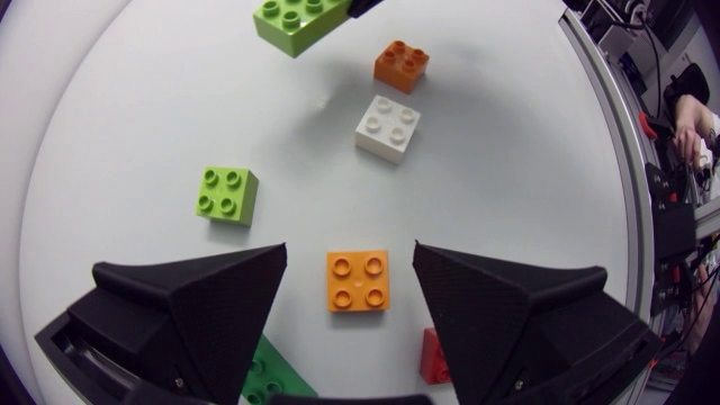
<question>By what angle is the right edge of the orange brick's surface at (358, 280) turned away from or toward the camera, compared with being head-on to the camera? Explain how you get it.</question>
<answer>Normal (right, down, forward): (0.08, -0.28, -0.96)
Result: 4 degrees away.</answer>
